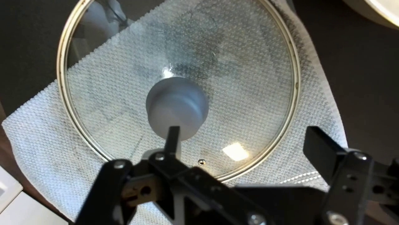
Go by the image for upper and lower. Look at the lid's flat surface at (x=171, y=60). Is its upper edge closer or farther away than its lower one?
Closer.
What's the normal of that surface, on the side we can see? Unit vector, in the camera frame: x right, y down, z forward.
(-0.03, 0.46, -0.89)
